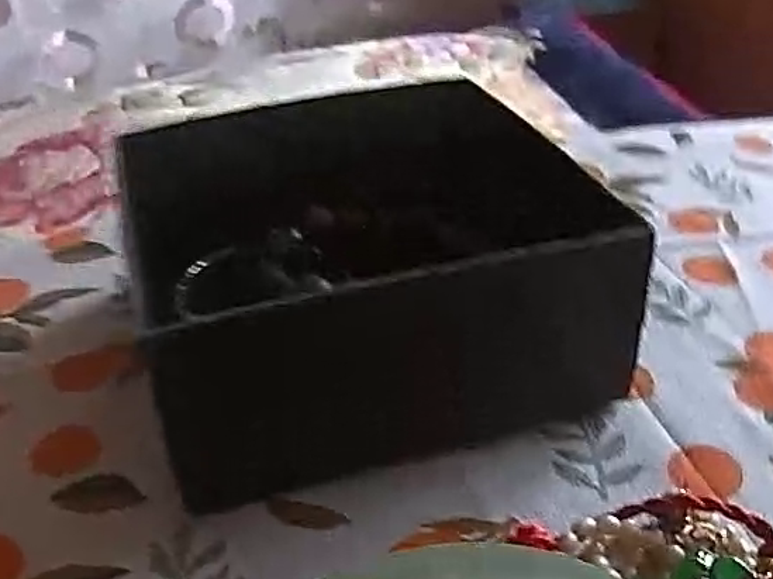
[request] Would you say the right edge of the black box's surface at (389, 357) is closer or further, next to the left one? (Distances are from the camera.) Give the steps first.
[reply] Normal (right, down, forward): [0.31, 0.51, -0.80]
Result: further
